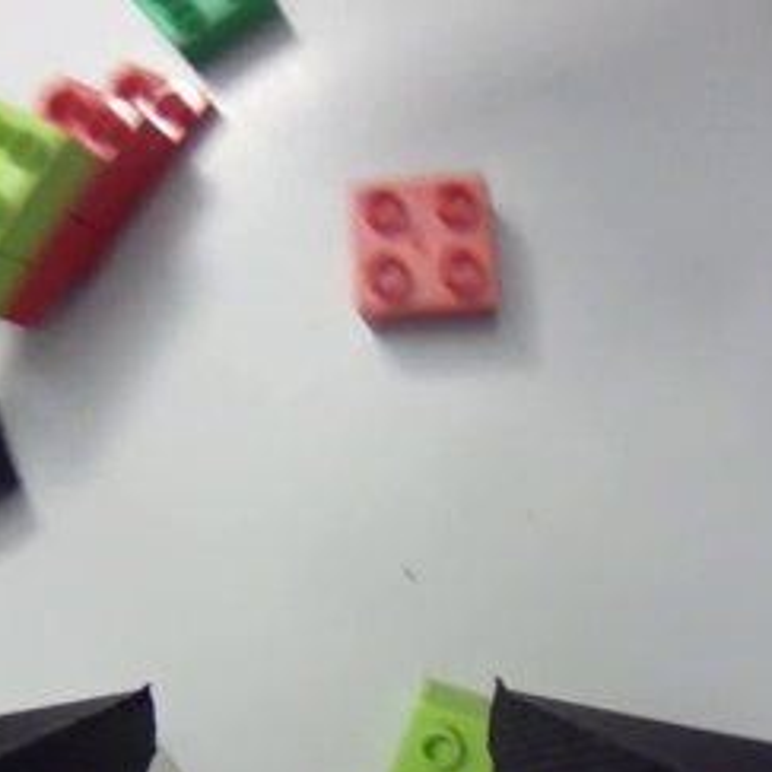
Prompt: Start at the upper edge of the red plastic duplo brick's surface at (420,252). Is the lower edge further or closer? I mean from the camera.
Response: closer

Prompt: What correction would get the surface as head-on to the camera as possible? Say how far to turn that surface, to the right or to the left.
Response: turn it 5 deg to the right

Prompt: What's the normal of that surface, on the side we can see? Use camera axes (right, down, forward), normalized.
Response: [-0.13, -0.12, -0.99]

